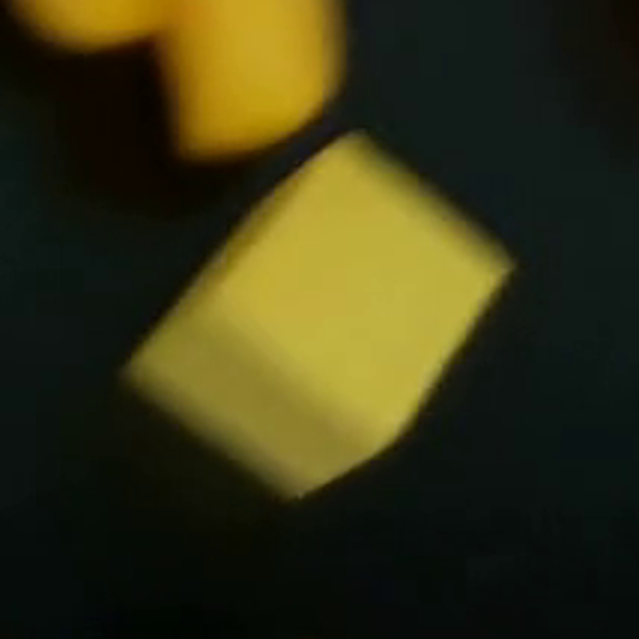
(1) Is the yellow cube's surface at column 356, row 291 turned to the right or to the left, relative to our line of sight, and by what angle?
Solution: 23 deg right
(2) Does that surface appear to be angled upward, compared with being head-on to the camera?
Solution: Yep
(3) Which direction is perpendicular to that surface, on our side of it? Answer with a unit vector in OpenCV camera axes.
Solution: (0.36, -0.28, -0.89)
